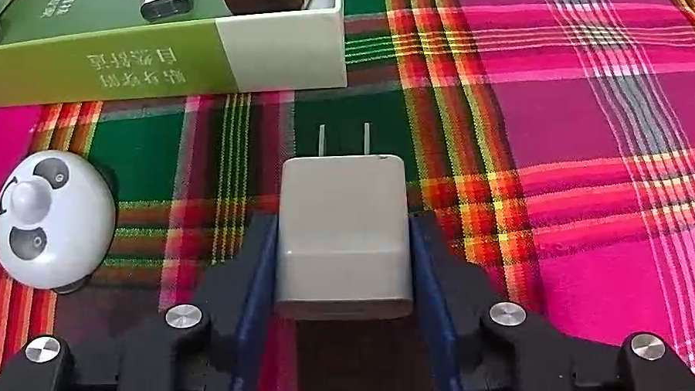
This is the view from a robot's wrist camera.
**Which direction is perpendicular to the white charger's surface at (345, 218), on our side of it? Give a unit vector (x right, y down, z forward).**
x=-0.06, y=-0.49, z=-0.87

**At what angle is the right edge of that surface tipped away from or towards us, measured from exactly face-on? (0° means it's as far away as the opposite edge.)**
towards us by 4°

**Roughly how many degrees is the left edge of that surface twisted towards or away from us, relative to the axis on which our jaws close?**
away from us by 4°

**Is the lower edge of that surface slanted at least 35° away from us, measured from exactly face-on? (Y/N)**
N

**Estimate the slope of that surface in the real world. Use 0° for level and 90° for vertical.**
2°

